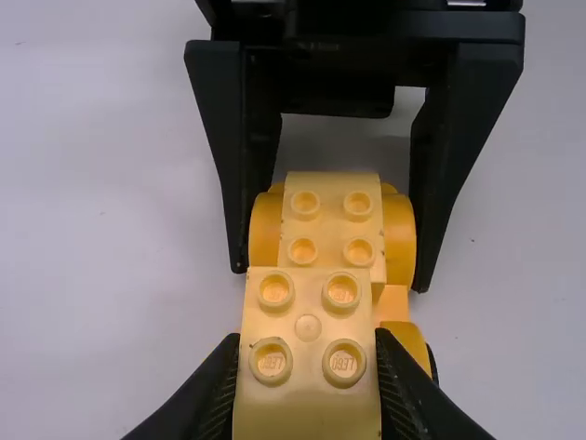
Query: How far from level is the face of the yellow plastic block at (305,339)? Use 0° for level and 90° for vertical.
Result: 0 deg
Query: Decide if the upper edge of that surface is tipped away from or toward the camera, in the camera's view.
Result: away
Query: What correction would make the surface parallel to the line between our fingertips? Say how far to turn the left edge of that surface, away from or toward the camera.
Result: turn it 2 deg toward the camera
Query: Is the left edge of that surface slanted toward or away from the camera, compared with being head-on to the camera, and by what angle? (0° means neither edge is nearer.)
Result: 3 deg away
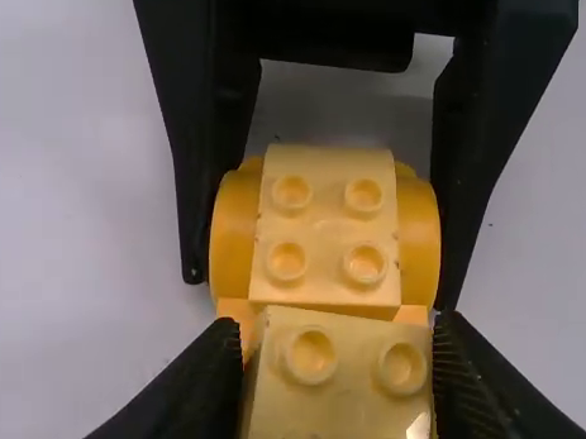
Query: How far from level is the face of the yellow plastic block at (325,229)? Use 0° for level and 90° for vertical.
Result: 0 deg
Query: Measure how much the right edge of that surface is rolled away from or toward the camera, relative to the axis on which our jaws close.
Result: 4 deg away
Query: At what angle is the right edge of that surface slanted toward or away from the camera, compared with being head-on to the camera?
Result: 3 deg away
